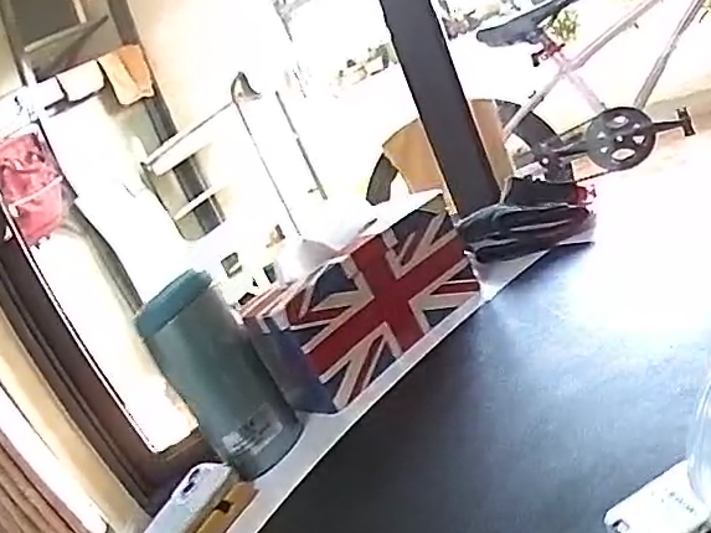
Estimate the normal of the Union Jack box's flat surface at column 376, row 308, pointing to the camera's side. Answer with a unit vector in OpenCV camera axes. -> (0.49, -0.06, -0.87)
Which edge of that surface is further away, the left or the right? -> Right.
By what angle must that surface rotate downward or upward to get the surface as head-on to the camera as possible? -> Turn it 1° down.
